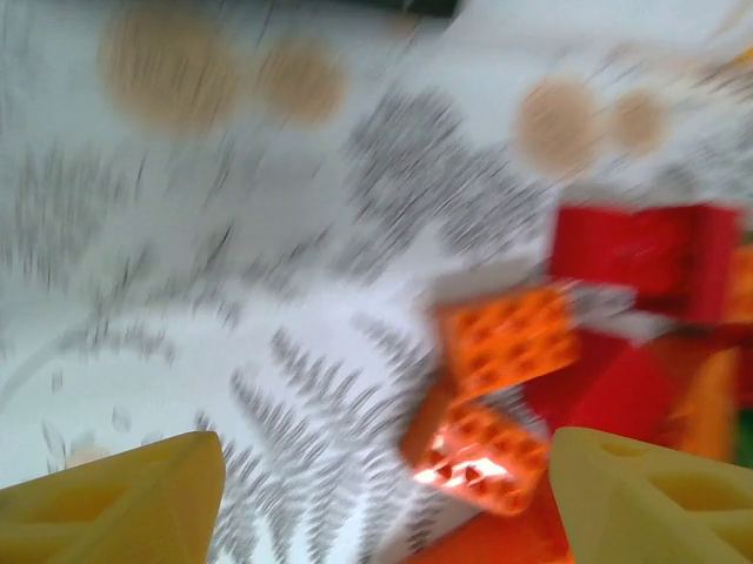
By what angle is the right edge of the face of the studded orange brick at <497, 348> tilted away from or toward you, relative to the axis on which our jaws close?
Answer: 17 deg away
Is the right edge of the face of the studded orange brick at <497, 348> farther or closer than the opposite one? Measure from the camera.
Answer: farther
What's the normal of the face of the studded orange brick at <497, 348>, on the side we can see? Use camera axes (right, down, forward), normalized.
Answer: [0.28, 0.05, -0.96]
